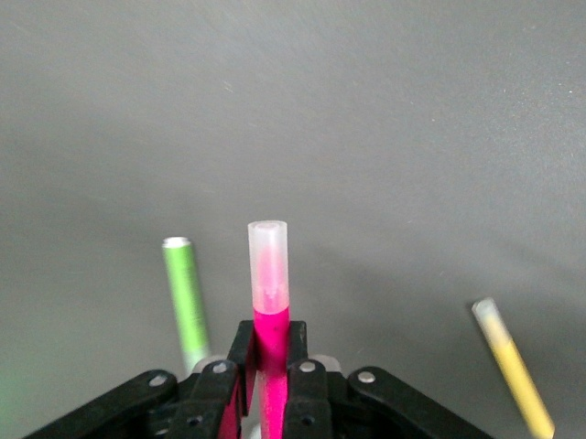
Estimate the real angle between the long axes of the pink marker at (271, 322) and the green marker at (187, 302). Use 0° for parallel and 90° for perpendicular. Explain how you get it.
Ends: upper (268, 220); lower (274, 438)
Axis, lower to upper (right, down, forward): (-0.01, -0.98, -0.21)
Other ends: upper (176, 236); lower (198, 372)
Other axis, lower to upper: (-0.08, -0.97, -0.21)
Result: 4 deg.

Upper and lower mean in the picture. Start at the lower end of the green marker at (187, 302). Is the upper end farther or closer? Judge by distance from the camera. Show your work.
Ends: upper (176, 236); lower (198, 372)
Axis, lower to upper (right, down, forward): (-0.08, -0.97, -0.21)
Result: Closer.

